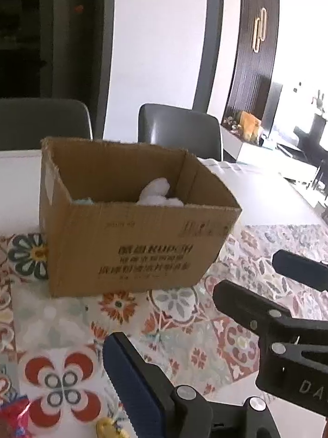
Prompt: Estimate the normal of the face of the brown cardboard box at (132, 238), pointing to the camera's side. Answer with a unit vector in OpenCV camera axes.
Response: [0.40, 0.65, -0.64]

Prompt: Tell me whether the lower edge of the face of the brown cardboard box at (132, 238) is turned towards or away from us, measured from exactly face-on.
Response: Away

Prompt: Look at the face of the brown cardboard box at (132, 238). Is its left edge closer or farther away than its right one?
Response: Closer

